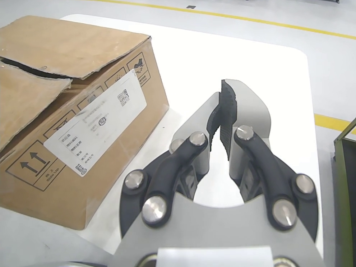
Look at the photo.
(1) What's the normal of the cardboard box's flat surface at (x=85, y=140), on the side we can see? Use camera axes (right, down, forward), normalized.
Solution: [0.87, 0.31, -0.38]
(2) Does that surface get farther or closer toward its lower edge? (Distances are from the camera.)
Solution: Farther
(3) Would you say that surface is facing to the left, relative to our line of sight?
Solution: No
